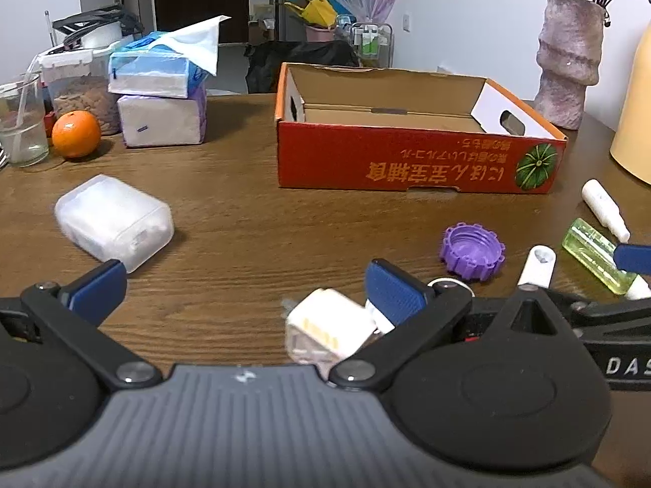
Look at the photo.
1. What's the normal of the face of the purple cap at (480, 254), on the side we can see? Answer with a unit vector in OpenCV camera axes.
(0.06, -0.71, -0.70)
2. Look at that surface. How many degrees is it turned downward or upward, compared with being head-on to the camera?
upward by 47°
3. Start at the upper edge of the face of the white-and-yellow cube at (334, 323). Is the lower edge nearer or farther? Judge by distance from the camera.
nearer
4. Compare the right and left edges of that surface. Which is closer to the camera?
the left edge
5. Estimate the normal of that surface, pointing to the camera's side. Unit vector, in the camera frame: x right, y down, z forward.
(0.08, -0.74, -0.66)
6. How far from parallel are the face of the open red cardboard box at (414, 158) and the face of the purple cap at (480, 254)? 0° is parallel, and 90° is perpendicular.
89°
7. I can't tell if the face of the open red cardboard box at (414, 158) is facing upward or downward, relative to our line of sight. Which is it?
downward
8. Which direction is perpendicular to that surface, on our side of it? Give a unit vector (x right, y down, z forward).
(0.05, 0.69, -0.72)
